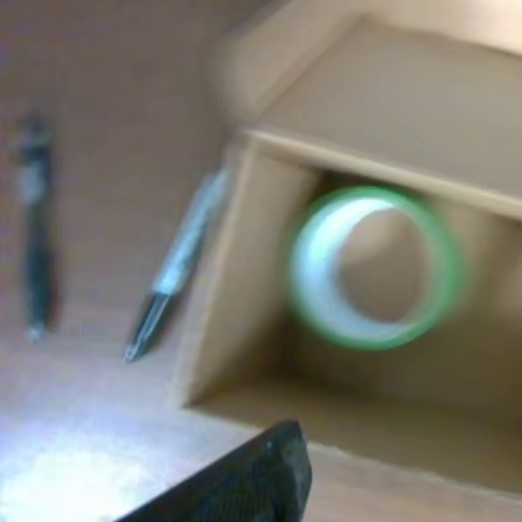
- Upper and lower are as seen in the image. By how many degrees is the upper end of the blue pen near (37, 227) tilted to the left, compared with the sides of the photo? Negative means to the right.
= 2
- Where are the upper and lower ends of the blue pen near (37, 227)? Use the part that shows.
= (32, 113) and (40, 339)
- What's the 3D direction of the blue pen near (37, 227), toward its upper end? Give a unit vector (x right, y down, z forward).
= [-0.03, -1.00, -0.04]
